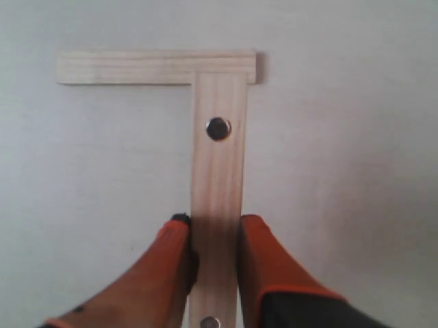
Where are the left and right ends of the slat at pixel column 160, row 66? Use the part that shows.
column 56, row 71 and column 255, row 60
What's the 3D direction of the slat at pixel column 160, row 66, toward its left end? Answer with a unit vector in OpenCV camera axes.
(-1.00, 0.05, 0.04)
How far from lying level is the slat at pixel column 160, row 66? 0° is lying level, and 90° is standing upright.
1 degree
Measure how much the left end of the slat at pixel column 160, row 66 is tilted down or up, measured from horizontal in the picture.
Down by 3 degrees
